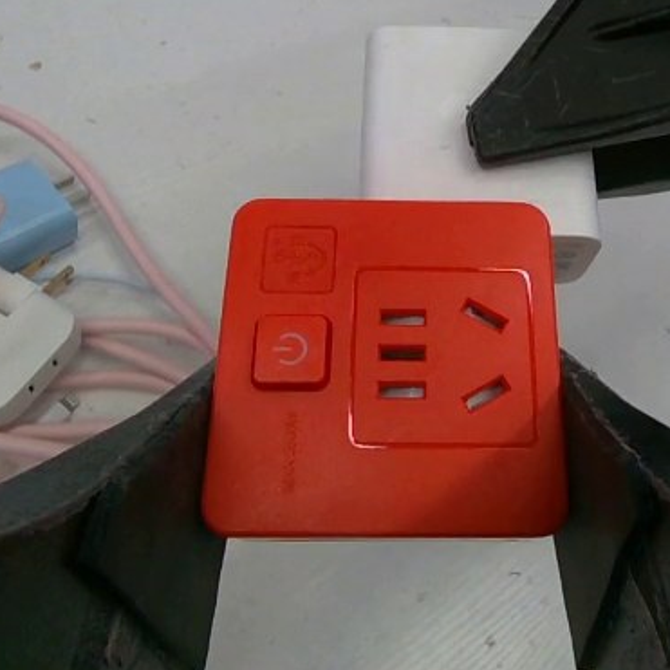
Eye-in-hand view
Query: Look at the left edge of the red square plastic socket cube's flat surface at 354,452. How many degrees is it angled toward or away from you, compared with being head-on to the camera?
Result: away from me by 3°
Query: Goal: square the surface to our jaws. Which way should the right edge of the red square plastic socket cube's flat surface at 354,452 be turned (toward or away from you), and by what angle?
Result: turn it toward me by 2°
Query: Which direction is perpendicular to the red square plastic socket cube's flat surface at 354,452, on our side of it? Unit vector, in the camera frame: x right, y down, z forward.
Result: x=-0.08, y=-0.27, z=-0.96
